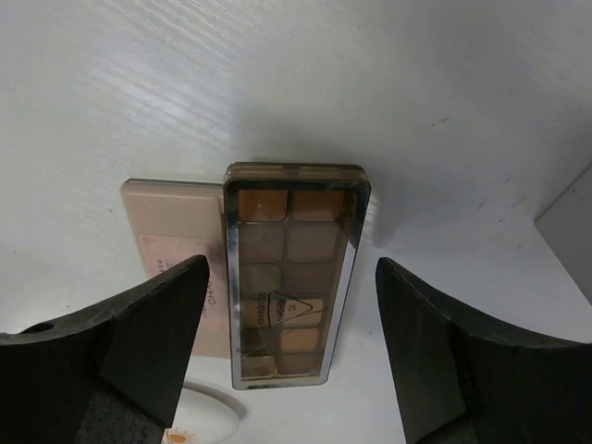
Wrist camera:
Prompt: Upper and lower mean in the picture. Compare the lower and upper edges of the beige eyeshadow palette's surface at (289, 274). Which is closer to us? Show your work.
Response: Normal (right, down, forward): [0.02, 0.58, -0.82]
Result: upper

